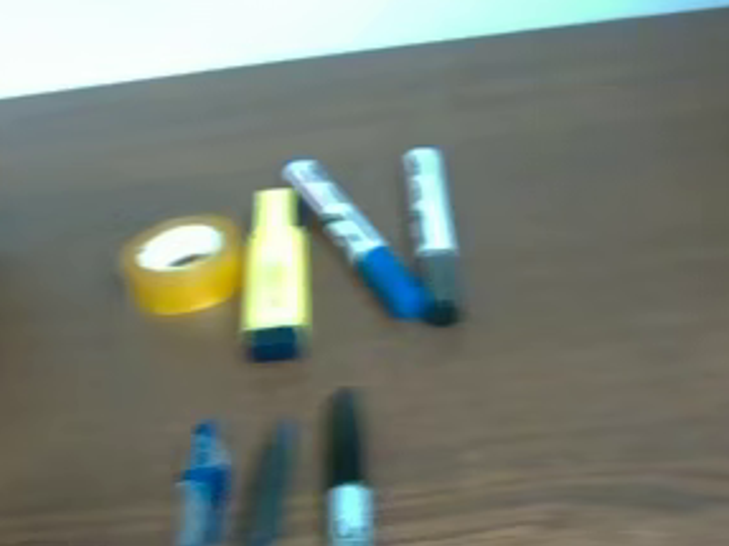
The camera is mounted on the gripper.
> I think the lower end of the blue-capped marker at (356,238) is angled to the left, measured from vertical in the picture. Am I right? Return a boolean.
False
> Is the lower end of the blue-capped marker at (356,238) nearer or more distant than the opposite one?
Nearer.
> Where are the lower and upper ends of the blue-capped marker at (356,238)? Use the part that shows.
(419,317) and (293,159)
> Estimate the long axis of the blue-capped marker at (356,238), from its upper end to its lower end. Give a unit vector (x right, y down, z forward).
[0.42, 0.55, -0.72]
